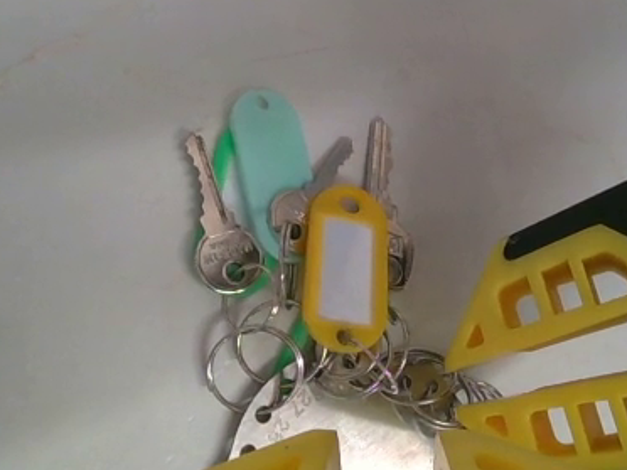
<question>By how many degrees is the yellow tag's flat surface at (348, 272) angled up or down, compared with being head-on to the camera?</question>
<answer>Up by 20 deg</answer>
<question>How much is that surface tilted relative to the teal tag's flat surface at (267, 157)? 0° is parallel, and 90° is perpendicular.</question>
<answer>14 deg</answer>
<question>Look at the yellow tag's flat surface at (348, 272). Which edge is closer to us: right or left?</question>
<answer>Left</answer>
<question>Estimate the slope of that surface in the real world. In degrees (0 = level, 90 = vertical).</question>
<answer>16 deg</answer>
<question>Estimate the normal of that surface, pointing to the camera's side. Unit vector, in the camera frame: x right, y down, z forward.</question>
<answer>[0.29, -0.37, -0.88]</answer>
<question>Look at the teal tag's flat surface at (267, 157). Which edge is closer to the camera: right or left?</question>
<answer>Left</answer>
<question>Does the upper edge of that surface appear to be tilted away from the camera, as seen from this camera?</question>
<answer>Yes</answer>
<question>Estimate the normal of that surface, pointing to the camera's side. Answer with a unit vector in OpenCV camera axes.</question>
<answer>[0.42, -0.16, -0.89]</answer>
